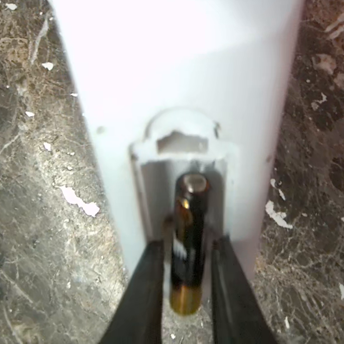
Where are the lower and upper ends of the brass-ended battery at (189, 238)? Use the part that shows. (184, 315) and (193, 172)
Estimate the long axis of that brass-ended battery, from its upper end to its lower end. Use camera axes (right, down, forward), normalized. (-0.02, 0.80, 0.60)
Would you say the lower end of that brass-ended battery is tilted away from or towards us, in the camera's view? away from us
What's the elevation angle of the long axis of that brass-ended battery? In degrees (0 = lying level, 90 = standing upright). 29°
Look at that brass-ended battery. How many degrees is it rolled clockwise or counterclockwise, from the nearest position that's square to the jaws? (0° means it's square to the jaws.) 2° clockwise
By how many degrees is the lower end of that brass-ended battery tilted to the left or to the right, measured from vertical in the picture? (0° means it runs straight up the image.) 3° to the left
